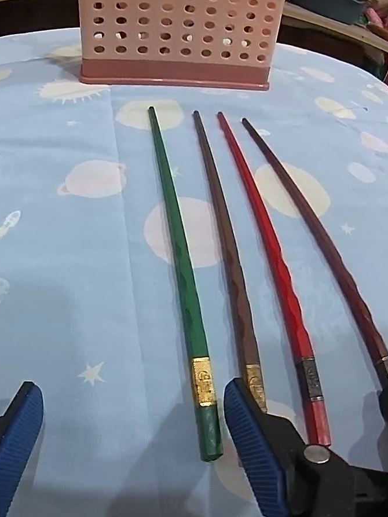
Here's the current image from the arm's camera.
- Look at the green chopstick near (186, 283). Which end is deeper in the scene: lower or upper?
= upper
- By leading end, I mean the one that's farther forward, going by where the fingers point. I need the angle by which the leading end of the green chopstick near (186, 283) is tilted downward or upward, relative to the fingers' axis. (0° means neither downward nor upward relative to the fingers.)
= up by 41°
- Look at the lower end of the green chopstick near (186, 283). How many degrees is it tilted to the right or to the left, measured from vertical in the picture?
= right by 10°
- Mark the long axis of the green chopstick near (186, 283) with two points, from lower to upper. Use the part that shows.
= (212, 461) and (150, 106)
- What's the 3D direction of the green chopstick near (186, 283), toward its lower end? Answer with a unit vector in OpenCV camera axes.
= [0.16, 0.78, -0.61]
